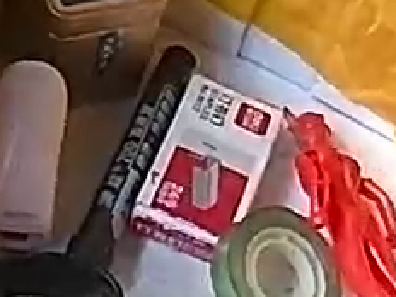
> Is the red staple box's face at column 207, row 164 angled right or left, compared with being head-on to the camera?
right
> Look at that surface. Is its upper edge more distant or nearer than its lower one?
more distant
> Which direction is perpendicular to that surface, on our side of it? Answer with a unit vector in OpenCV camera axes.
(0.27, -0.59, -0.76)
